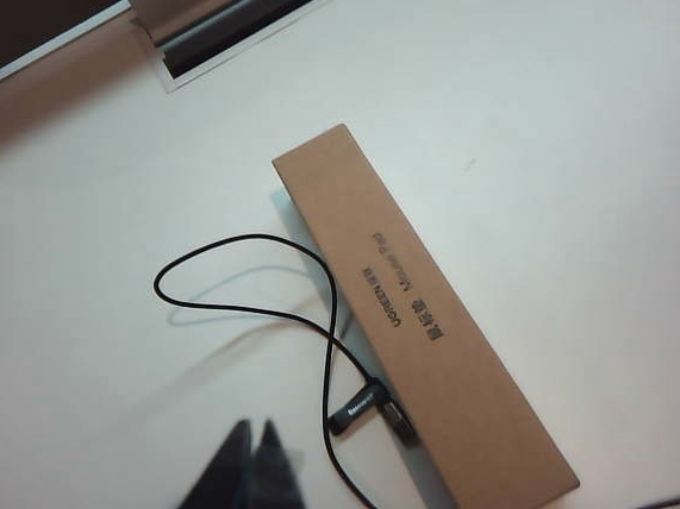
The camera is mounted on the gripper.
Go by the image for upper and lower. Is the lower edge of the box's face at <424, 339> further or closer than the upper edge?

Closer

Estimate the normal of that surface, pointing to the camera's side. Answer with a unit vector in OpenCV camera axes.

x=-0.18, y=-0.39, z=-0.90

